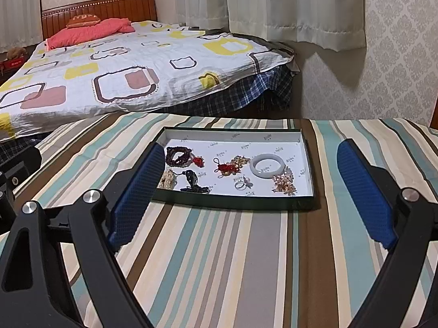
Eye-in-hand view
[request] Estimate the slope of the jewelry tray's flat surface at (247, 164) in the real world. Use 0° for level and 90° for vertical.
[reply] 1°.
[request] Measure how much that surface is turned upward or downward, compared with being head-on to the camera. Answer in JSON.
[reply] {"direction": "up", "degrees": 50}
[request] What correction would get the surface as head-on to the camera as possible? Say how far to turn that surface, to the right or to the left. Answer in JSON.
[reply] {"turn": "right", "degrees": 4}
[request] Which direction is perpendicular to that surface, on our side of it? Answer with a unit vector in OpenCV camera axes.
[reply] (-0.10, -0.77, -0.63)
